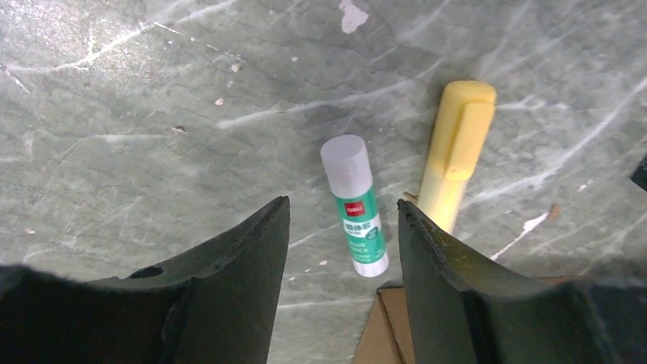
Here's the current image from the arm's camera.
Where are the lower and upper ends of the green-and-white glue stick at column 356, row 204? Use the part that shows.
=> column 374, row 276 and column 340, row 135
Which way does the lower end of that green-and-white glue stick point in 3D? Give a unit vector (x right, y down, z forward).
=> [0.23, 0.77, 0.59]
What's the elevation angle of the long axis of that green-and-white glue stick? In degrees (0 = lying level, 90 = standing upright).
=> 2°.
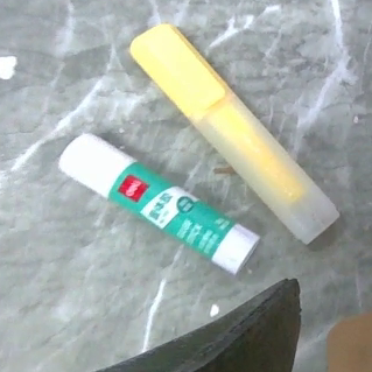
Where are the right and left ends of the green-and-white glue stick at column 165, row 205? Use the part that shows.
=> column 250, row 256 and column 66, row 147
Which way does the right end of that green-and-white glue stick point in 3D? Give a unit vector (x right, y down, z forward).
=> [0.82, 0.53, -0.24]
